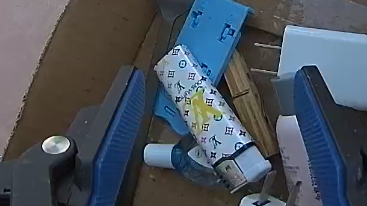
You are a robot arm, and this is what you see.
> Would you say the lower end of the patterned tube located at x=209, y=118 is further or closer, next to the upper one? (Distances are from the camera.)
closer
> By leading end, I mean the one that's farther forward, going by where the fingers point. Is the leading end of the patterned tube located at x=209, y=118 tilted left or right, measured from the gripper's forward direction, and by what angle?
35 degrees left
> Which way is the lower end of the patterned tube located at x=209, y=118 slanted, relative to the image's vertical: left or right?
right
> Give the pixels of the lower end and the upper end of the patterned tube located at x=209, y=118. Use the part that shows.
x=253, y=183 and x=166, y=52
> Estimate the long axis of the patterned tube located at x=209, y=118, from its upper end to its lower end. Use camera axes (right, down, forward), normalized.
[0.47, 0.78, -0.41]
